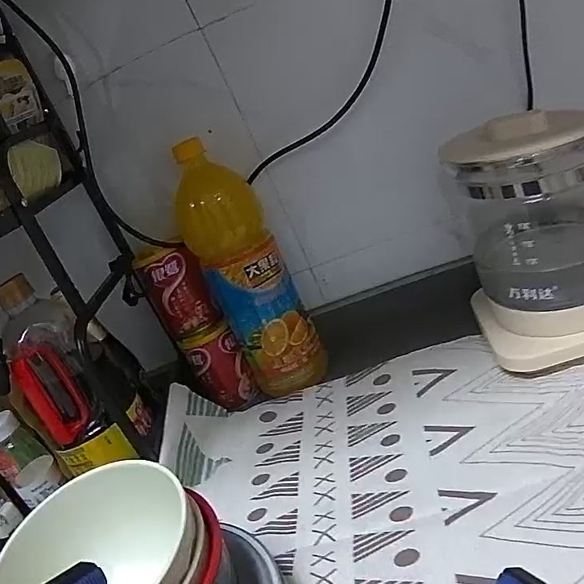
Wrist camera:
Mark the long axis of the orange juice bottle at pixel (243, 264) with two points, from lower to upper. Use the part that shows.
(298, 390) and (188, 139)
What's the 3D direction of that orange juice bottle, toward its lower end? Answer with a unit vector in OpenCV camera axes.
(0.37, 0.89, 0.27)
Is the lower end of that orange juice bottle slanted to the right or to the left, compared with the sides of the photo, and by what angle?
Right by 24°.
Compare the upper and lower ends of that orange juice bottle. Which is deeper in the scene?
Lower.
